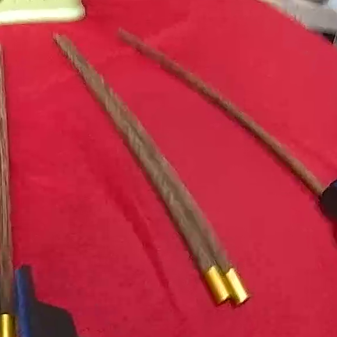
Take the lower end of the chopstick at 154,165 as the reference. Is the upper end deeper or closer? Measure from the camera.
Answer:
Deeper.
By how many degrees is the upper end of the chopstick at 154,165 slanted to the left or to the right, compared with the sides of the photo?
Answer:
To the left by 33°.
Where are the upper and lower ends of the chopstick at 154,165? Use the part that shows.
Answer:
56,34 and 235,307
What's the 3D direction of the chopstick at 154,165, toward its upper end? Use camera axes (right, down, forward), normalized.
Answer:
[-0.48, -0.68, 0.56]
